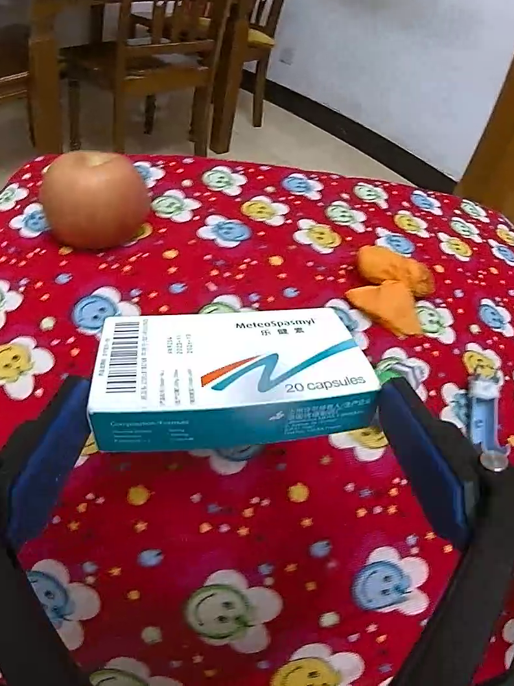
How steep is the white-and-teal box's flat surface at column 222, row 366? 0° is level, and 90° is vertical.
15°

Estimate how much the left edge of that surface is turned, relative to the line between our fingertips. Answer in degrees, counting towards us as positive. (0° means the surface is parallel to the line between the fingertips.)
3

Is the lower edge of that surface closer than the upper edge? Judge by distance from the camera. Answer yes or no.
yes

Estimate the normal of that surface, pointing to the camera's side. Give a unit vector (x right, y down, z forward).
x=0.08, y=-0.77, z=-0.63

